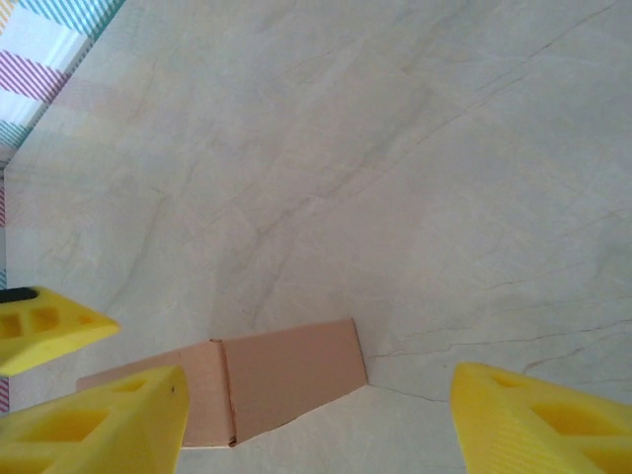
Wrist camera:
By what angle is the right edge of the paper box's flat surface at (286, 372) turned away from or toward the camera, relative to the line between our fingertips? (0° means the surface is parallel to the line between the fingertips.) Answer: 49 degrees away from the camera
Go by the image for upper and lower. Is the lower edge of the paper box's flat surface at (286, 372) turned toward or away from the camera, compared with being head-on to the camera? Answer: toward the camera
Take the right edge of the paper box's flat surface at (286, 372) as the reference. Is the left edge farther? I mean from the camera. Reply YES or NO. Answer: NO
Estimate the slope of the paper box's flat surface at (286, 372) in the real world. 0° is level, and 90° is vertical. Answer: 90 degrees
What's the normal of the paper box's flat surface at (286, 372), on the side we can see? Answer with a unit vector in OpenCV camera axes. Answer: [0.75, -0.32, -0.57]
